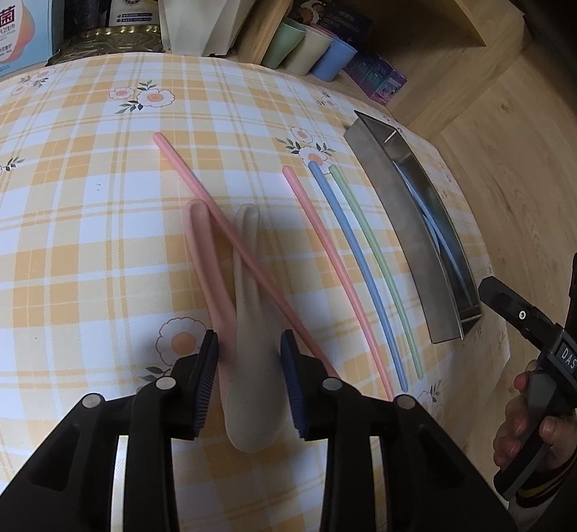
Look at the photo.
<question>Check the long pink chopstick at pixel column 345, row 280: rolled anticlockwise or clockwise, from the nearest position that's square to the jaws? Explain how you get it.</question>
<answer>Ends: upper column 284, row 166; lower column 392, row 400
Axis, lower to upper (right, down, forward): (-0.42, -0.89, 0.14)
Fingers: (-0.17, -0.24, 0.96)
Result: anticlockwise</answer>
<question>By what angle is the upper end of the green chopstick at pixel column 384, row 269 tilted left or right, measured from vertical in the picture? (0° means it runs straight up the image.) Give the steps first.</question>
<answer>Ends: upper column 331, row 166; lower column 421, row 378
Result: 23° left</answer>
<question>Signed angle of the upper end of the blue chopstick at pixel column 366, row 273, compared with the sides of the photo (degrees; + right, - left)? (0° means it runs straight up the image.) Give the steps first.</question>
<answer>Ends: upper column 310, row 161; lower column 405, row 392
Result: -22</answer>
